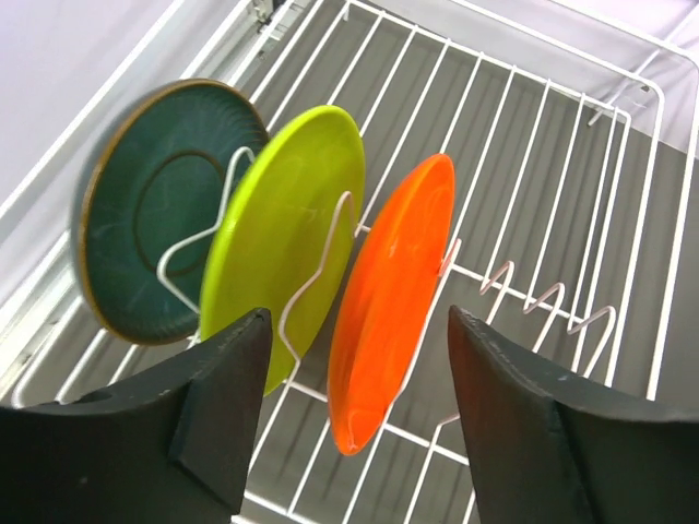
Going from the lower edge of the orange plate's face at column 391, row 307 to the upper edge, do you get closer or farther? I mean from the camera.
closer

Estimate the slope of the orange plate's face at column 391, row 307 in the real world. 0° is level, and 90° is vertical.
70°

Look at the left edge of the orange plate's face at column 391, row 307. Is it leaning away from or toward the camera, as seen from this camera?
toward

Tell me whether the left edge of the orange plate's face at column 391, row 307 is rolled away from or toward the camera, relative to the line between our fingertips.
toward

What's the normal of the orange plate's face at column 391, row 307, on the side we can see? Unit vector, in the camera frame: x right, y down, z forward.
x=0.89, y=0.29, z=-0.36

